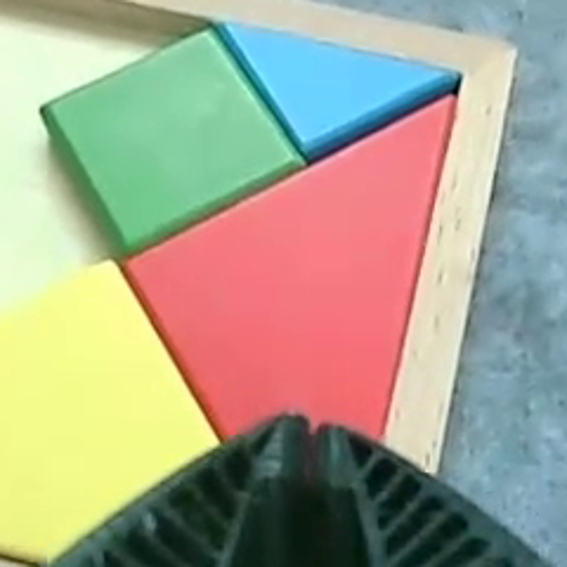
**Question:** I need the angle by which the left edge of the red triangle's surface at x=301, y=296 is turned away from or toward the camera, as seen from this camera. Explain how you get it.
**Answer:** Normal (right, down, forward): (-0.01, -0.42, -0.91)
Result: toward by 1 deg

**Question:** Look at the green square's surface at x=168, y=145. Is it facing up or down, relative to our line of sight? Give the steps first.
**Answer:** Normal (right, down, forward): (-0.01, -0.43, -0.90)
Result: up

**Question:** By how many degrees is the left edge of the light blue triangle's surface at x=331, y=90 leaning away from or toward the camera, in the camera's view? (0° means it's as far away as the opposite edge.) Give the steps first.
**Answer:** Normal (right, down, forward): (0.00, -0.45, -0.89)
Result: toward by 3 deg

